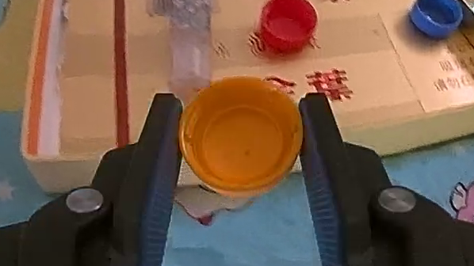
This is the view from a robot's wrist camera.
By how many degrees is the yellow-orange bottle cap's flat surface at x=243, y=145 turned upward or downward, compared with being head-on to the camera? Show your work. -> Normal (right, down, forward): (-0.05, -0.16, -0.99)
Result: up by 8°
